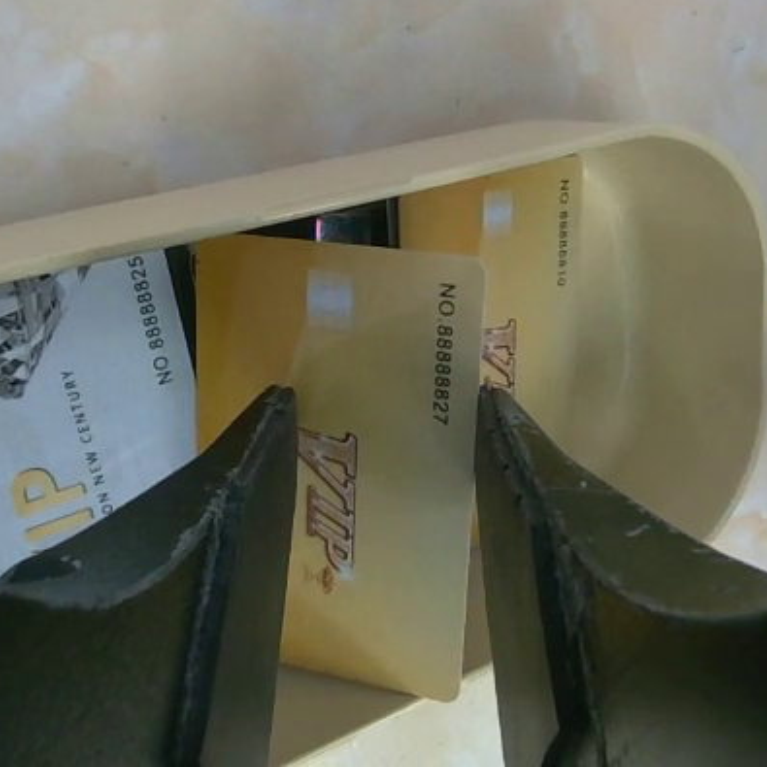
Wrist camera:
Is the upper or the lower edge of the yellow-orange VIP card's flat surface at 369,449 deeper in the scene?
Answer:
lower
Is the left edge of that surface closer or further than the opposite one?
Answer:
further
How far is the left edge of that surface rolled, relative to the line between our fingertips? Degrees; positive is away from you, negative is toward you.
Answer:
20
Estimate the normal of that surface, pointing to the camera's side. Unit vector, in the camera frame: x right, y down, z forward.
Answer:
(-0.35, 0.27, -0.90)
